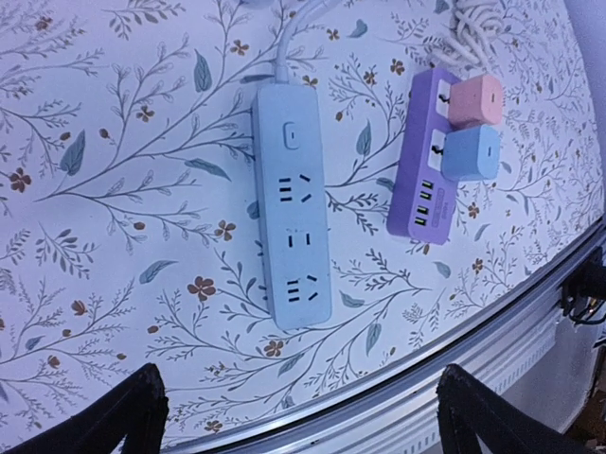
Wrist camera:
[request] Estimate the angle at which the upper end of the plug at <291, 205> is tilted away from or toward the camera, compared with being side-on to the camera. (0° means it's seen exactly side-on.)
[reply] toward by 4 degrees
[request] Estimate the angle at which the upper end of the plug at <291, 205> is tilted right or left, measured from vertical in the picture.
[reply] left by 4 degrees
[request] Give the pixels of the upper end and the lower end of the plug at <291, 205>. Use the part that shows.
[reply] <283, 82> and <299, 328>
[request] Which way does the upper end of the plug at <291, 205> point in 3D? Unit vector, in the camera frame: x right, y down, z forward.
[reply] [-0.06, -0.99, -0.12]
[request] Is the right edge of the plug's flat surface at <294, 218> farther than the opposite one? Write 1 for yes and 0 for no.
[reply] 1
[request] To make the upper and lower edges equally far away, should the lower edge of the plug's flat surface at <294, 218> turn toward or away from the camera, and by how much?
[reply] turn it toward the camera by 4 degrees
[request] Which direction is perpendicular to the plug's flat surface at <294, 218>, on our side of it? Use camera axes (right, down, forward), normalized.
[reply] [0.33, 0.10, -0.94]
